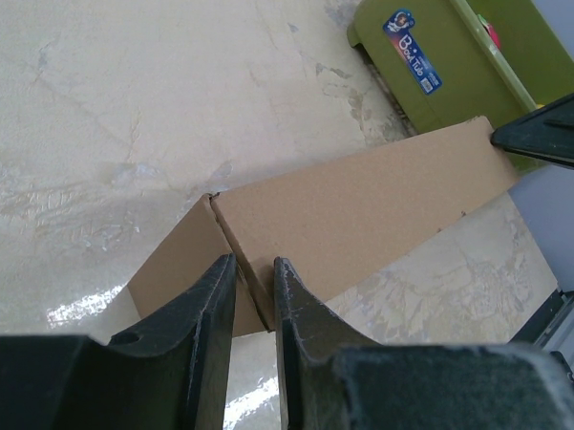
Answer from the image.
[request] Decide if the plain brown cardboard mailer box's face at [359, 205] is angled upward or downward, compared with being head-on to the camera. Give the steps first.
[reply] Normal (right, down, forward): (0.49, -0.38, -0.79)
Result: Up.
